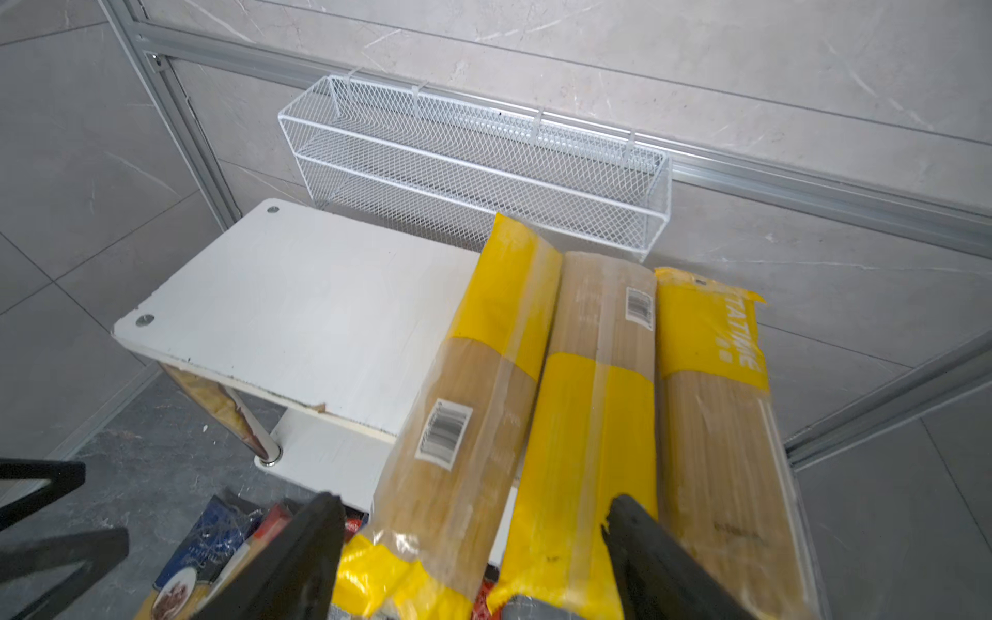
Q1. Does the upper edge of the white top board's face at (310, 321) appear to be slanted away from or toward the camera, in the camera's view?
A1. away from the camera

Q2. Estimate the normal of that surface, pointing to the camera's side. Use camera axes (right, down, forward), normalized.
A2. x=0.11, y=-0.66, z=-0.75

